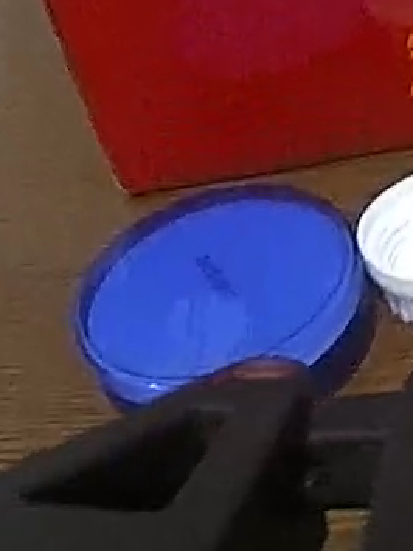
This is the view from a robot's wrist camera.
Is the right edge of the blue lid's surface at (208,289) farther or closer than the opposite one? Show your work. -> Normal (right, down, forward): x=-0.33, y=-0.74, z=-0.58
Result: Closer.
